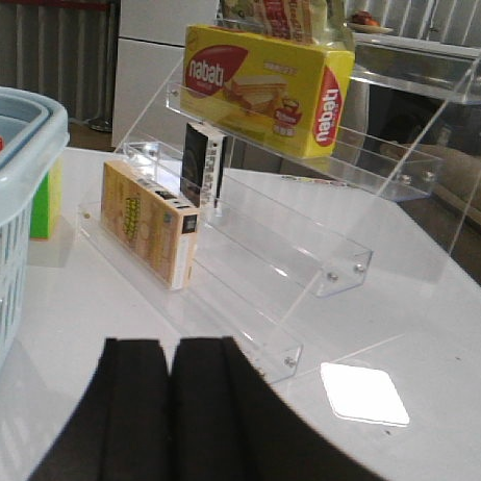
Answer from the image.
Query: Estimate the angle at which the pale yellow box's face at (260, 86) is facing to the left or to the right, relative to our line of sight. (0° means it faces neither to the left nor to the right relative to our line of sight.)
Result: 46° left
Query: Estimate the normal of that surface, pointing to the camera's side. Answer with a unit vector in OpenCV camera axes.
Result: x=-0.74, y=0.18, z=-0.64
